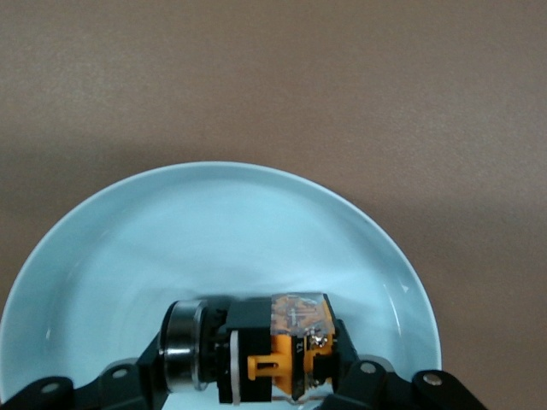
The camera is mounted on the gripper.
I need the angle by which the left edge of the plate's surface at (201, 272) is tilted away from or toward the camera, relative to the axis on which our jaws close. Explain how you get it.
Normal (right, down, forward): x=-0.02, y=0.12, z=-0.99
Line between the fingertips: x=1.00, y=-0.02, z=-0.01
Result: 0 degrees.

